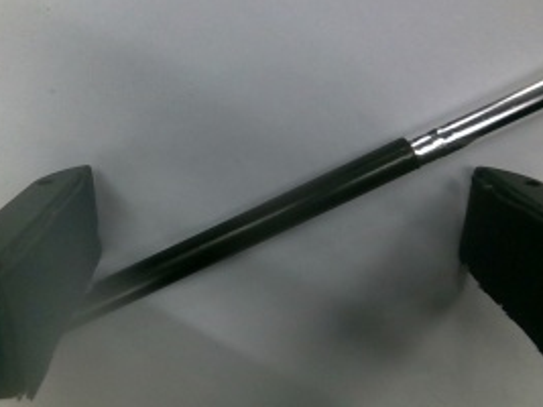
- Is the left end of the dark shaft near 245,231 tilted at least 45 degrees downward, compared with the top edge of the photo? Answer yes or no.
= no
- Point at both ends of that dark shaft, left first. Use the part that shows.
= 69,313 and 413,150
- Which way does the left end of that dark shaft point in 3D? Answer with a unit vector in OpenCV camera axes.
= (-0.90, 0.43, 0.07)
